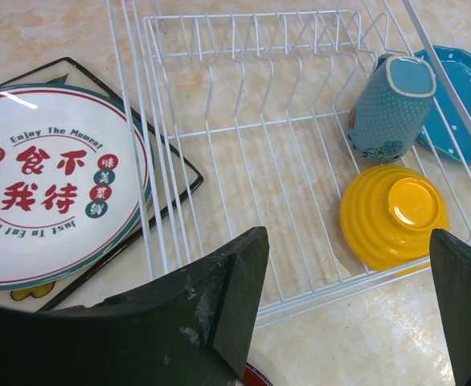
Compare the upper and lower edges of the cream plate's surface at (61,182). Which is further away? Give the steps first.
Normal (right, down, forward): [-0.05, -0.39, -0.92]
Result: upper

